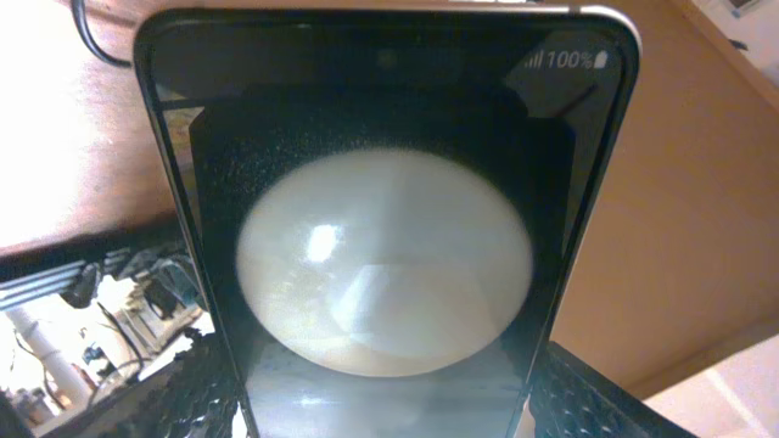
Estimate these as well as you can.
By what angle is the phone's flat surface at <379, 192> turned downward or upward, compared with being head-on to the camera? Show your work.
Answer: Normal (right, down, forward): x=0.01, y=0.46, z=-0.89
Result: down by 24 deg
